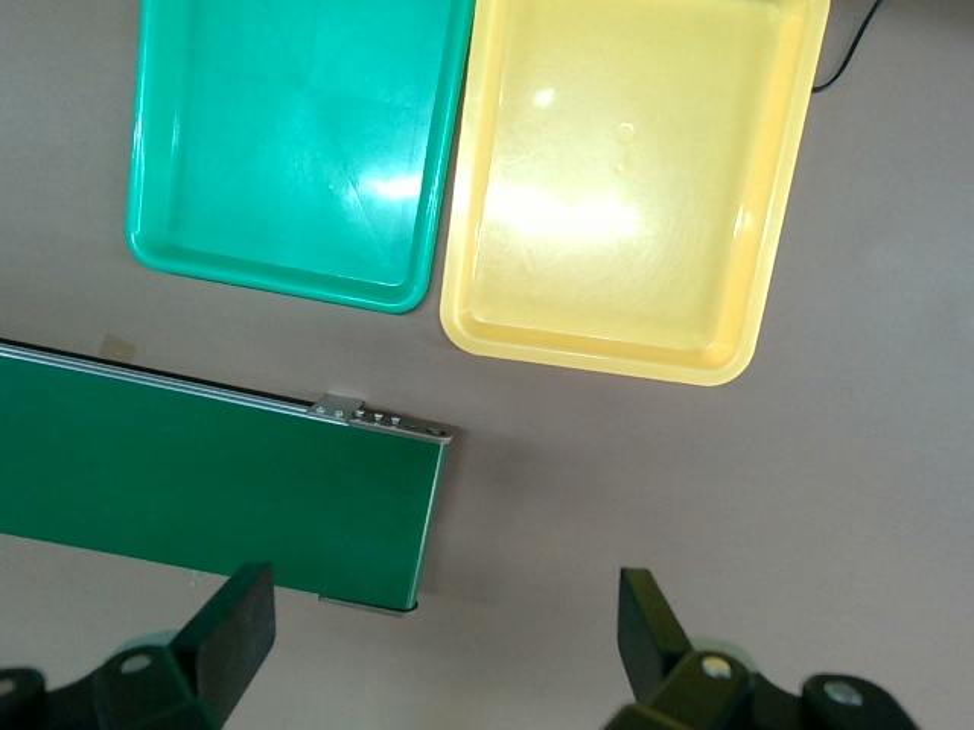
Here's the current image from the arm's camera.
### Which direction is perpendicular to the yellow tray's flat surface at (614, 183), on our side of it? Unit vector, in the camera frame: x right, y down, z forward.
[-0.02, 0.18, -0.98]

